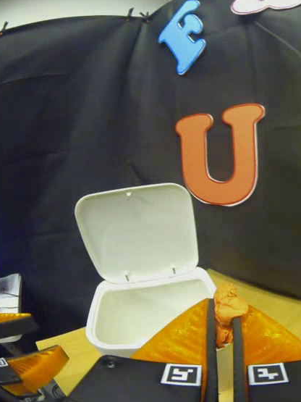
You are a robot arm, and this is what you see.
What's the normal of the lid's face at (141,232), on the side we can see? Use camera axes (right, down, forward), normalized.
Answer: [0.05, 0.28, -0.96]
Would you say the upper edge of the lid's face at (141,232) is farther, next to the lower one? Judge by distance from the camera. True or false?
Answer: False.
